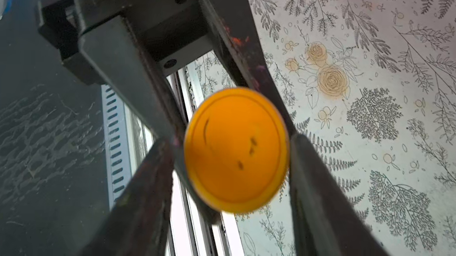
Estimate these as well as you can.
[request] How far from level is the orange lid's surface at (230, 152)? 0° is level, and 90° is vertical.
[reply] 18°
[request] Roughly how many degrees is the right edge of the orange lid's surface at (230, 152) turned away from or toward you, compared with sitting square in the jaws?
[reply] 3° toward
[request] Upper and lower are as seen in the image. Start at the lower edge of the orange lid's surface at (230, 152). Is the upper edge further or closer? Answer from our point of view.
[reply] Closer
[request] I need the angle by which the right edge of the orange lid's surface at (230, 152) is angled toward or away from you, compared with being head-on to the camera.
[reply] 3° toward
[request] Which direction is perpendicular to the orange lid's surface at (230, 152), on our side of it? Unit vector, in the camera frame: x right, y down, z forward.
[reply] x=-0.06, y=0.08, z=-0.99
